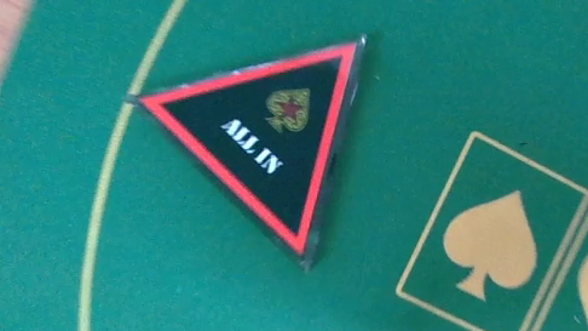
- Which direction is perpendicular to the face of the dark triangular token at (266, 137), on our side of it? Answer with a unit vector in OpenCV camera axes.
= [-0.11, -0.20, -0.97]
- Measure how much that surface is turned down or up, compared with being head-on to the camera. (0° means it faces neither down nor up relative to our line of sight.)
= up by 15 degrees
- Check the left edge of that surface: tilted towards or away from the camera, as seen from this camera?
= away
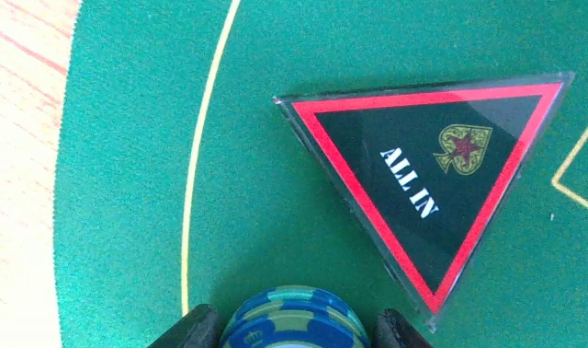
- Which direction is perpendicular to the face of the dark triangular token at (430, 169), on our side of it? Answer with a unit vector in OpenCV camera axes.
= [-0.01, 0.08, -1.00]
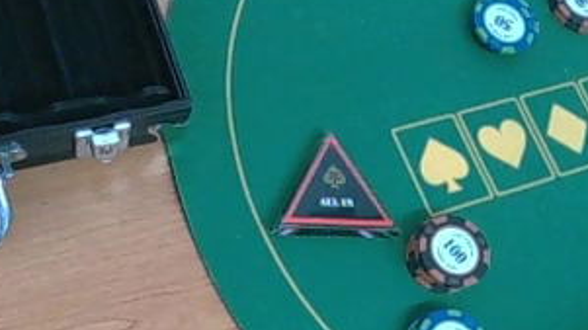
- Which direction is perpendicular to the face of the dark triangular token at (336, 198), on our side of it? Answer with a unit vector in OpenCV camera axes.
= [0.26, -0.47, -0.84]
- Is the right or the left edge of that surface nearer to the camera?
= left
